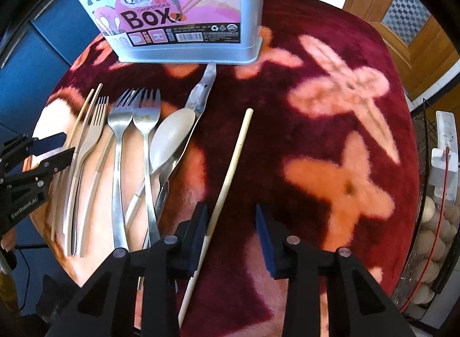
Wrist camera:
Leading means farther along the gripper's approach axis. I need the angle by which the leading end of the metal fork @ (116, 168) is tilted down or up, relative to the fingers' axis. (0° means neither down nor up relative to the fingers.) Up by 67 degrees.
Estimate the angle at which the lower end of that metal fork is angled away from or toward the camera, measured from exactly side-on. Toward by 8 degrees.
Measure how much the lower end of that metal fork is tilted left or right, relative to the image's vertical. Left by 1 degree.
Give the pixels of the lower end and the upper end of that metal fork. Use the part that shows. (122, 249) and (126, 88)
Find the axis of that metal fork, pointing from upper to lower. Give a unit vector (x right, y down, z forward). x=0.05, y=0.99, z=-0.11
